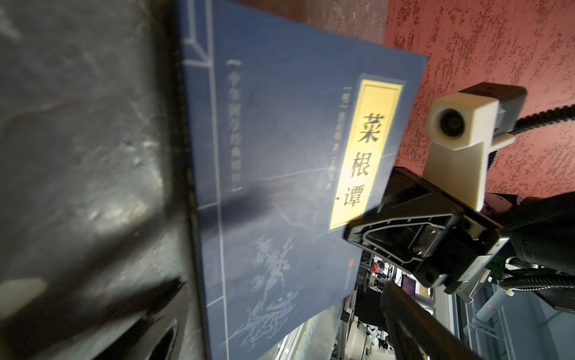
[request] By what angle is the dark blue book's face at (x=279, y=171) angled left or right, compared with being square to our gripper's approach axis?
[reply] 30 deg right
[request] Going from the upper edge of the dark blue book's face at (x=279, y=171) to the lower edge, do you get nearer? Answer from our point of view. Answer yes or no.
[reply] no
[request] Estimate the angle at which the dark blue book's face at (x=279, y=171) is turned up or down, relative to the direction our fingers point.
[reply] 1 deg down
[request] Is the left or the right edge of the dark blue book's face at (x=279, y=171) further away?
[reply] the right edge
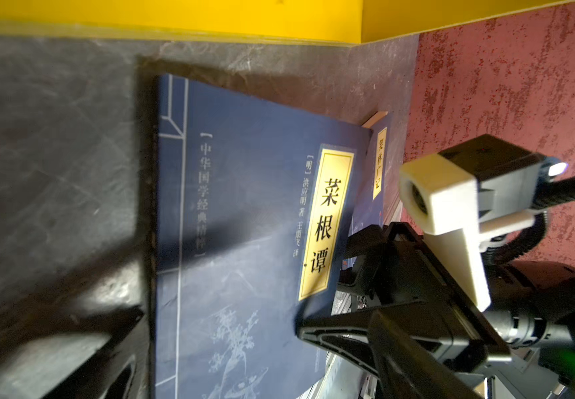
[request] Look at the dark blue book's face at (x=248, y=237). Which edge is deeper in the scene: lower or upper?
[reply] the lower edge
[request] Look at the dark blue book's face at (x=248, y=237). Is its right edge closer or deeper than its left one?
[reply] deeper
